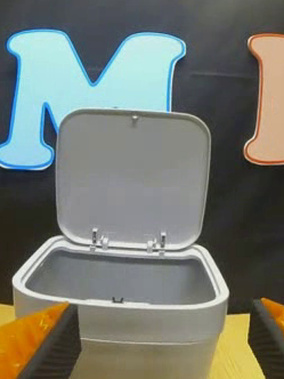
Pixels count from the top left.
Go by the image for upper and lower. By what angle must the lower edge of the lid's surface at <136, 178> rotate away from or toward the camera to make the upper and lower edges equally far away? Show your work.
Normal (right, down, forward): [-0.01, 0.31, -0.95]
Result: turn it 16 deg toward the camera
